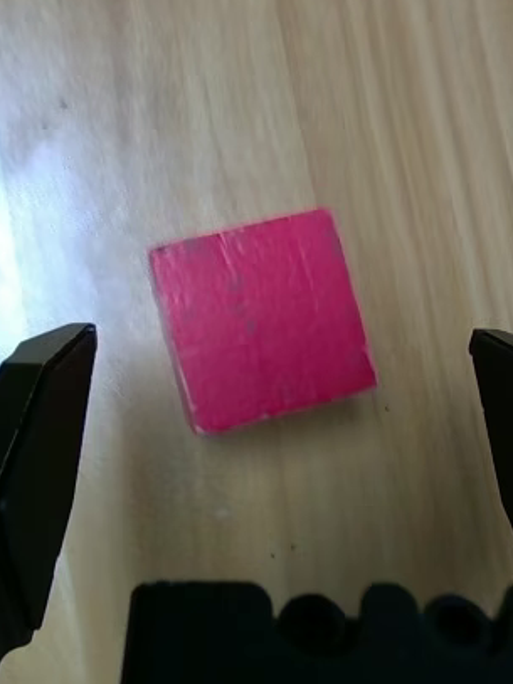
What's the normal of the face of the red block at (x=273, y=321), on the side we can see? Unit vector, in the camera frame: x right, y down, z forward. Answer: (0.12, -0.06, -0.99)
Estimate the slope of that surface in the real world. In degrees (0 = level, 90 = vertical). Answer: 2 deg
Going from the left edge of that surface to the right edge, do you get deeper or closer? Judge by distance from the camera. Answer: deeper
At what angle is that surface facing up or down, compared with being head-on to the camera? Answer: up by 5 deg
